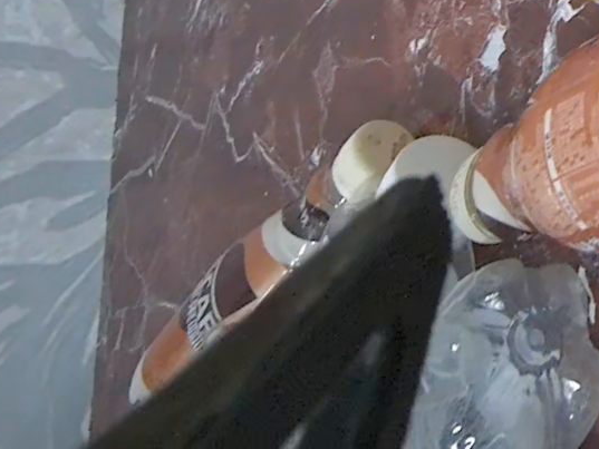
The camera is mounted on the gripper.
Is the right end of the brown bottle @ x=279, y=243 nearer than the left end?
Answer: Yes.
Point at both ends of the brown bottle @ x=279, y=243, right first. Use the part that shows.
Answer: x=401, y=123 and x=124, y=395
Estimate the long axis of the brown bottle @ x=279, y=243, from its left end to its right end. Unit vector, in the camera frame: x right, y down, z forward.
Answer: [0.54, -0.51, -0.67]
